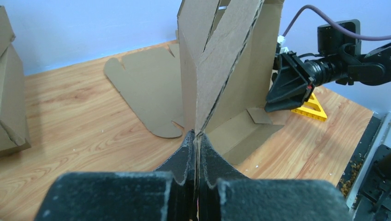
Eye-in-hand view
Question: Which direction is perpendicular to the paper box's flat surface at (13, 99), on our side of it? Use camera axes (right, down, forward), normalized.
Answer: (0.86, -0.32, 0.39)

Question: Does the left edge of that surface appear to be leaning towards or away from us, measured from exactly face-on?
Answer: towards

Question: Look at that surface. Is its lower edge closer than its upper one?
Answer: yes

